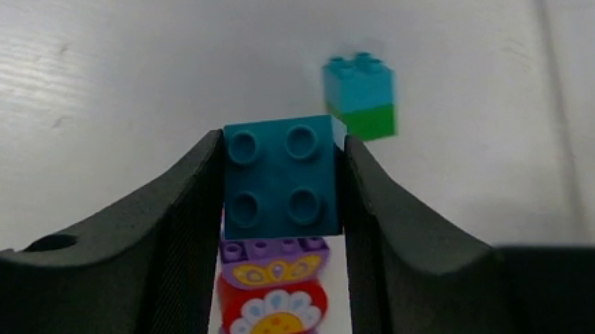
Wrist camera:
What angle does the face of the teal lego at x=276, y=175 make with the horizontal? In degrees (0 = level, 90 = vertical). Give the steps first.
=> Normal (right, down, forward): x=-0.11, y=-0.08, z=-0.99
Up: x=0.24, y=0.43, z=-0.87
Result: 37 deg.
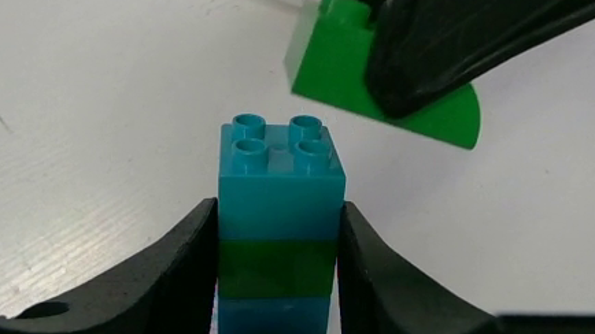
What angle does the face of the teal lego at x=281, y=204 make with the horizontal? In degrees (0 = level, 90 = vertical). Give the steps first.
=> Normal (right, down, forward): x=0.08, y=0.45, z=-0.89
Up: x=0.19, y=-0.18, z=-0.97
Result: 37 deg.
